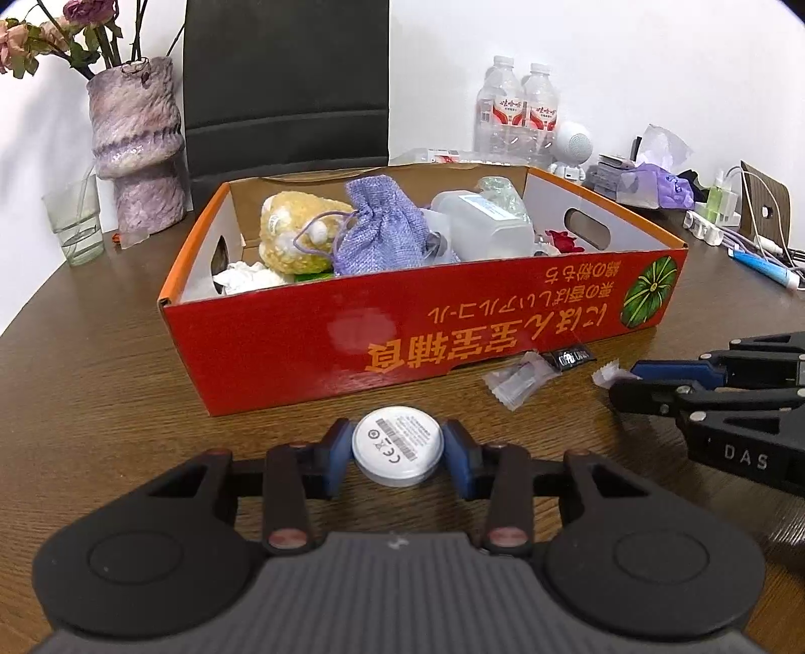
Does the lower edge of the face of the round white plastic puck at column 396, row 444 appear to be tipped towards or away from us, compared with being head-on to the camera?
towards

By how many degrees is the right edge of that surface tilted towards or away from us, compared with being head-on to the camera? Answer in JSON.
{"direction": "towards", "degrees": 2}

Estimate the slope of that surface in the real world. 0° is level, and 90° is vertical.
15 degrees

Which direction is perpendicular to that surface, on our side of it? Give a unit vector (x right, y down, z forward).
x=-0.01, y=-0.63, z=-0.77

